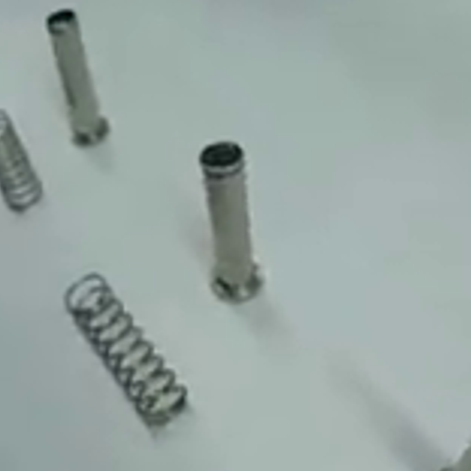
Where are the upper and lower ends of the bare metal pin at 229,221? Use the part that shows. 220,142 and 239,300
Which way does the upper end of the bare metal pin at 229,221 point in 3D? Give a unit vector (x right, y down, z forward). x=-0.07, y=-0.63, z=-0.78
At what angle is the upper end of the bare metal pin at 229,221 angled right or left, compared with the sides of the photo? 7° left
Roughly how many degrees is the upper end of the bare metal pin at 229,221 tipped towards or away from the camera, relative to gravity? 1° towards
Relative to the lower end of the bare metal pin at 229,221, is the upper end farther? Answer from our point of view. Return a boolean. false
